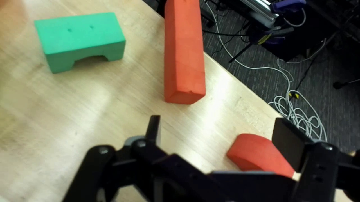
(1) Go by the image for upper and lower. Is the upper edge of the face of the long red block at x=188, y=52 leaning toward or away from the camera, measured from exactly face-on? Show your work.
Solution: Normal (right, down, forward): (0.38, -0.31, -0.87)
Result: away
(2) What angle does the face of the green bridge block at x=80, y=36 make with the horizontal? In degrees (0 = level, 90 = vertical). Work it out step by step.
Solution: Normal (right, down, forward): (0.35, -0.33, -0.88)
Up: (0.35, -0.33, -0.88)
Result: 0°
